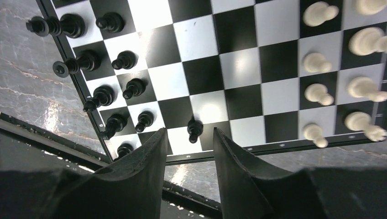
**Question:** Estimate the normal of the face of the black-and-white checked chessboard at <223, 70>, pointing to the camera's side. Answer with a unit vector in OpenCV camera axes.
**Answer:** (-0.09, 0.41, -0.91)

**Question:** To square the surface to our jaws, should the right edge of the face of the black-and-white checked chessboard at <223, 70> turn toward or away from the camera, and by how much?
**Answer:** Turn it away from the camera by 6 degrees.

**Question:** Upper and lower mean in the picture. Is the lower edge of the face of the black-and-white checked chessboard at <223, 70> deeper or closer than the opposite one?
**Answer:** Deeper.

